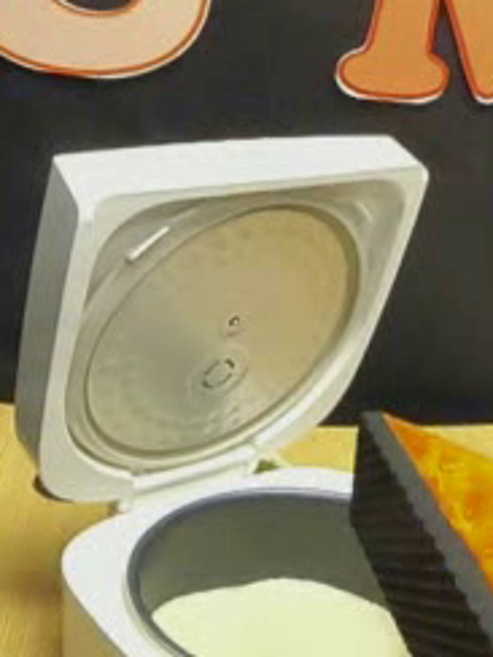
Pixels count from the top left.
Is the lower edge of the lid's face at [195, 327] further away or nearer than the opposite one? further away
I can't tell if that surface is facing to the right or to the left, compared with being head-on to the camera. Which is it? to the right
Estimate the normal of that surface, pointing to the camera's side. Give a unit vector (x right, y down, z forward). x=0.60, y=0.54, z=-0.59
